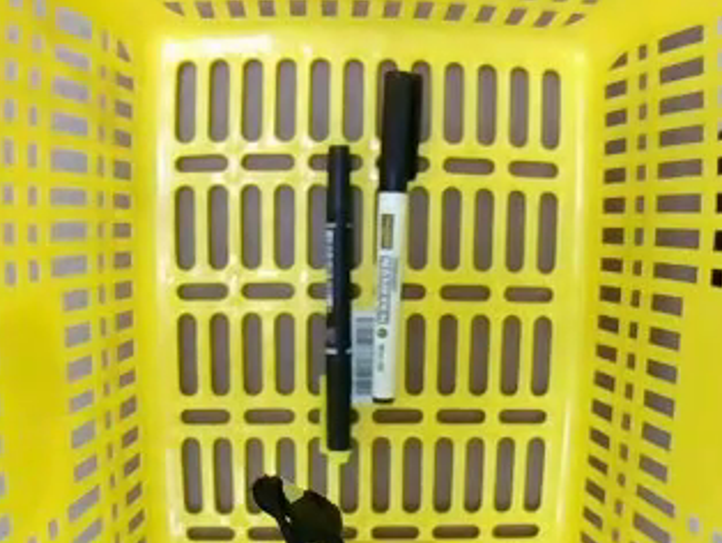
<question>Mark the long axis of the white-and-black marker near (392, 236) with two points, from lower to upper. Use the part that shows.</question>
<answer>(380, 401) and (403, 71)</answer>
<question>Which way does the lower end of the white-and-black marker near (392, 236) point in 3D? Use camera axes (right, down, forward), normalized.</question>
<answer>x=-0.06, y=1.00, z=0.05</answer>
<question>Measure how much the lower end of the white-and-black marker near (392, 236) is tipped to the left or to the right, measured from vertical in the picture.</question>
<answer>4 deg left</answer>
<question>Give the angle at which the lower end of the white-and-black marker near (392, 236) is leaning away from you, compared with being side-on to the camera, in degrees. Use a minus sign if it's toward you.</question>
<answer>1</answer>
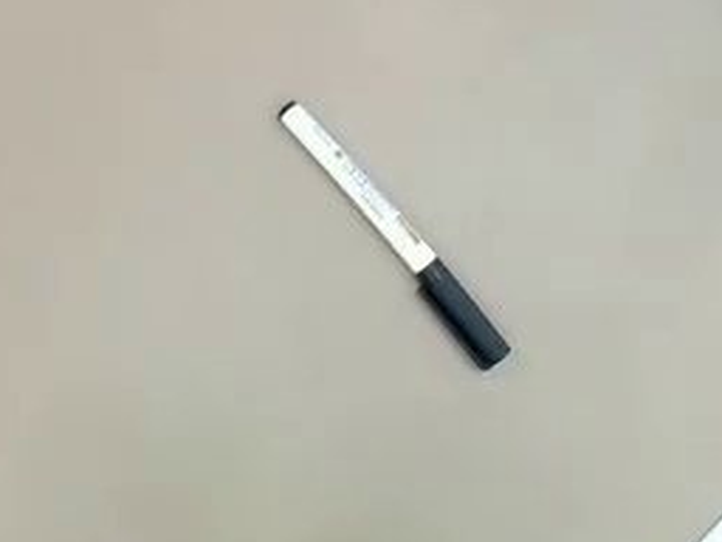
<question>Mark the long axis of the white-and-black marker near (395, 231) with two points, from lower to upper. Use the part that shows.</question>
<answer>(499, 361) and (285, 106)</answer>
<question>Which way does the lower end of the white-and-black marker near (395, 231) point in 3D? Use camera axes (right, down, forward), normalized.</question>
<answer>x=0.64, y=0.77, z=-0.05</answer>
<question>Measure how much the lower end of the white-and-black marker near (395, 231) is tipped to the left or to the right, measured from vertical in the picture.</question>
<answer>40 deg right</answer>
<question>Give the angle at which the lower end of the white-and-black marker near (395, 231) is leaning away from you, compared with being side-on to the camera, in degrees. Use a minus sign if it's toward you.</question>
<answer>-3</answer>
